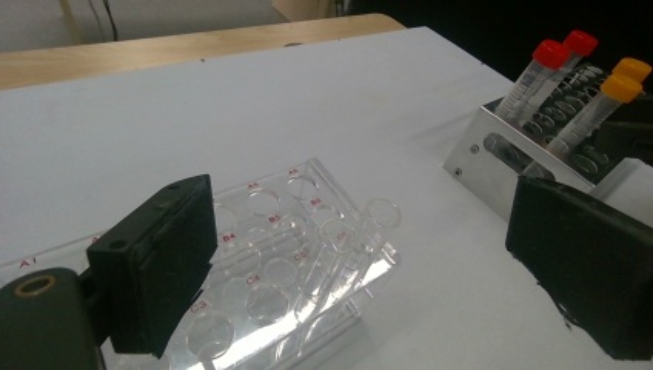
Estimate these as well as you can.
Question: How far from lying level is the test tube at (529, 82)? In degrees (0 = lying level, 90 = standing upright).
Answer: 82°

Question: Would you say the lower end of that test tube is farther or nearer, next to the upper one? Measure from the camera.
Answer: Farther

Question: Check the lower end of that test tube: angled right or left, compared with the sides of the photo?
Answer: Left

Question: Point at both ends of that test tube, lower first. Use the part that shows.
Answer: (501, 117) and (561, 43)

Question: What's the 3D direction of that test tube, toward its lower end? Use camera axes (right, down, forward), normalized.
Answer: (-0.17, 0.56, 0.81)

